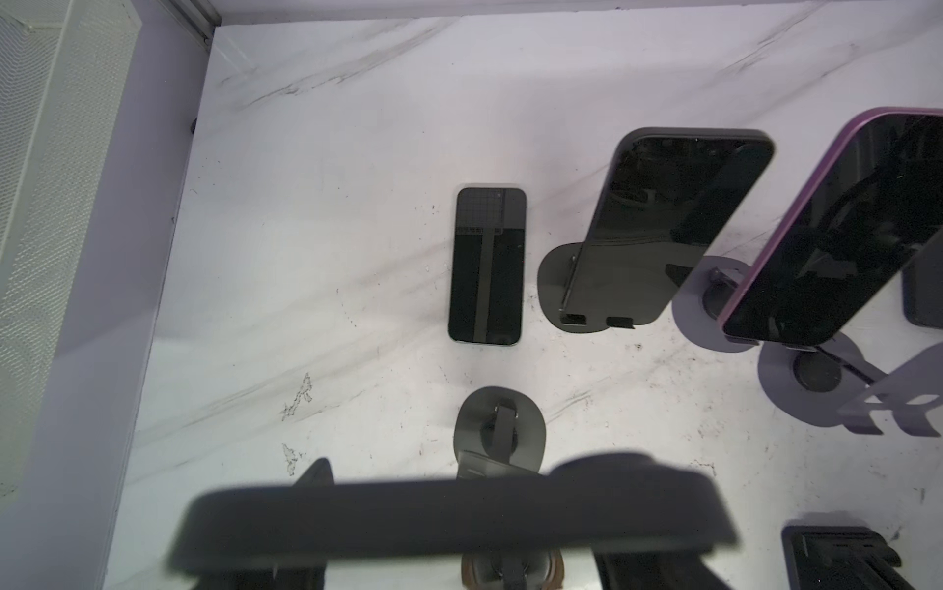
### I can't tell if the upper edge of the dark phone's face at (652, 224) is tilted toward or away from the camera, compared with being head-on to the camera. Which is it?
Toward.

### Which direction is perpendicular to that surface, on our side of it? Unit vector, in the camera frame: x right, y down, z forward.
(-0.09, 0.80, -0.60)

